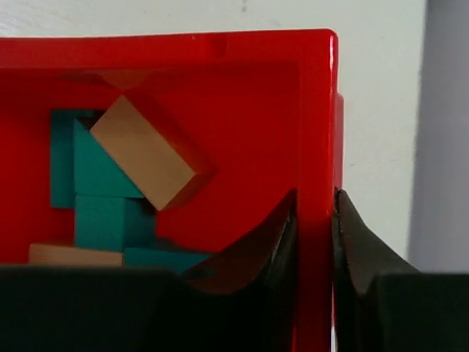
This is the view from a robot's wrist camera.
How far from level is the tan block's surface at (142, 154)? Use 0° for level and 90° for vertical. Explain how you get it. Normal (right, down, forward): [-0.35, 0.07, -0.93]
Up: [0.59, 0.04, -0.81]
Result: 57 deg
